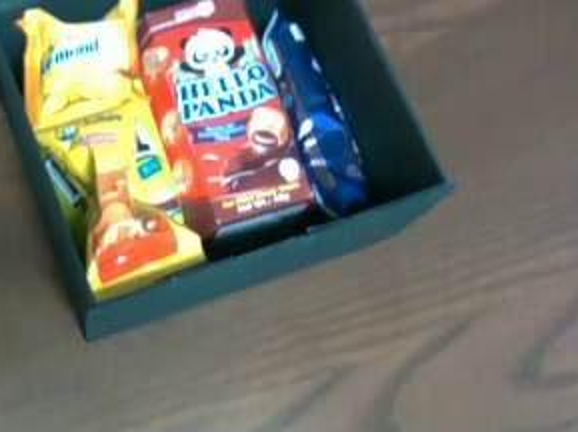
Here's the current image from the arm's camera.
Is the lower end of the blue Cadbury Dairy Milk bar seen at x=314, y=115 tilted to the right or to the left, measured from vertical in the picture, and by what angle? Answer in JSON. {"direction": "right", "degrees": 22}
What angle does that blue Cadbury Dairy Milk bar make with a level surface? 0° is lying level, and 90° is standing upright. 0°
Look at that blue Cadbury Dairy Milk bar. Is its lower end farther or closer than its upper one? closer
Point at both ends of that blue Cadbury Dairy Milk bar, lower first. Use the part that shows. x=353, y=212 and x=273, y=13
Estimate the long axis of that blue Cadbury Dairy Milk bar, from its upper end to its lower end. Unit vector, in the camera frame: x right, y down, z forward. x=0.35, y=0.90, z=-0.27
